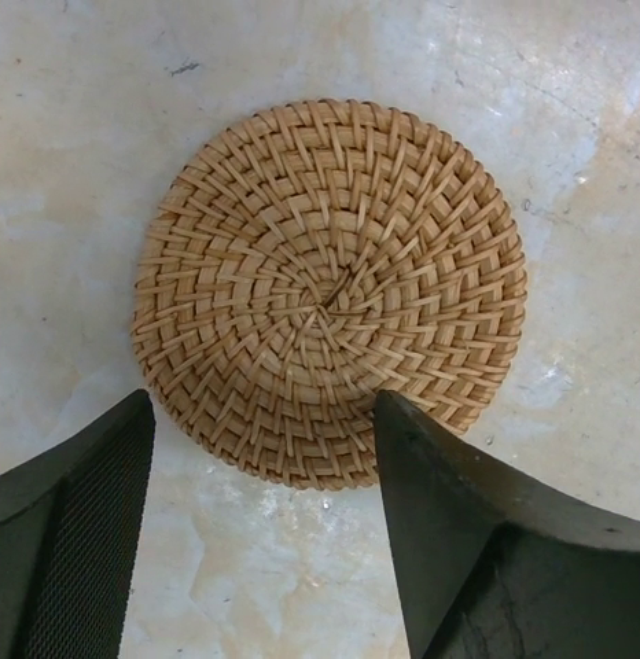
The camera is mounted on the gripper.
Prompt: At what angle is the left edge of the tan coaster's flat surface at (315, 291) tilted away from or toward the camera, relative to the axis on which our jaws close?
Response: 4° away

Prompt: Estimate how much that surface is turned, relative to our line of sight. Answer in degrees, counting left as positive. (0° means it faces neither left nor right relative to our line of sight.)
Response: -1

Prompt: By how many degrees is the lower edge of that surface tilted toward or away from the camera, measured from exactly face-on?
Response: 8° away

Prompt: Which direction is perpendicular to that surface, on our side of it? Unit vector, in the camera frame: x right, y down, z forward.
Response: [0.02, 0.20, -0.98]

